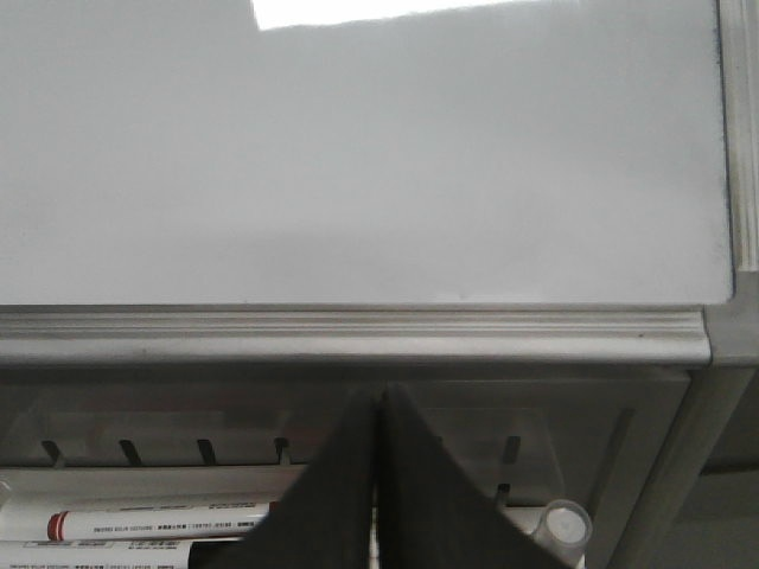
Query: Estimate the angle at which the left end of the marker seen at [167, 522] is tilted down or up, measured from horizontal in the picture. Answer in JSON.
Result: {"direction": "down", "degrees": 2}
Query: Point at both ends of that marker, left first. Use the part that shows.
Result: [47, 524] and [275, 518]
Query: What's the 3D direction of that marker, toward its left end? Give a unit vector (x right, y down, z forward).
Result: x=-1.00, y=0.01, z=-0.05
